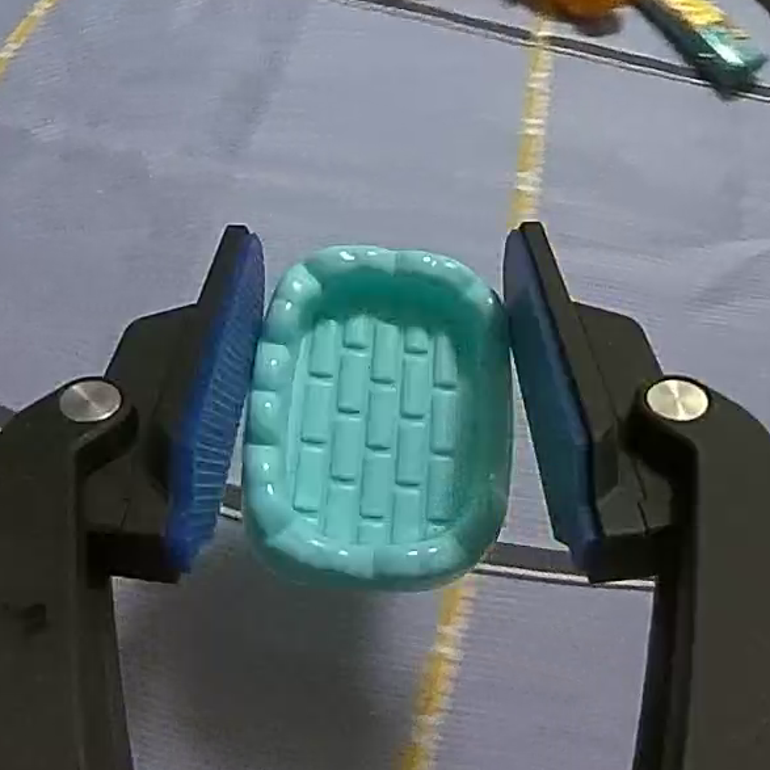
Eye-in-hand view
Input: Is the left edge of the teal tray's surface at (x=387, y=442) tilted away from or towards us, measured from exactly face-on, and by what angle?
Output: 5 deg towards
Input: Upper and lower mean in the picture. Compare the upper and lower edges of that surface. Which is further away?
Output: Upper
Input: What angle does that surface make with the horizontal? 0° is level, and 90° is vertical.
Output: 6 deg
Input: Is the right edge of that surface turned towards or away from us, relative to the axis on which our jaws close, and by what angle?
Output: 4 deg away
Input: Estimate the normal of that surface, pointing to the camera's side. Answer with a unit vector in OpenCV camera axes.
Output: [0.09, -0.27, -0.96]
